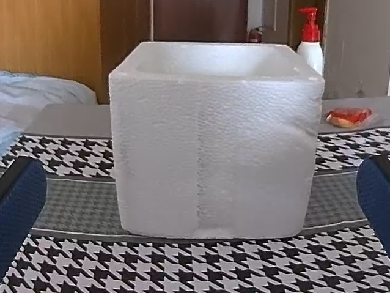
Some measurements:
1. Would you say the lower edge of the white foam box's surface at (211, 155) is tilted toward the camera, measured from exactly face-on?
No.
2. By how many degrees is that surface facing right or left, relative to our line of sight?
Right by 4°.
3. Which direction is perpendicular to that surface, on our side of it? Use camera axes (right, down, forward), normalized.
[0.02, 0.43, -0.90]
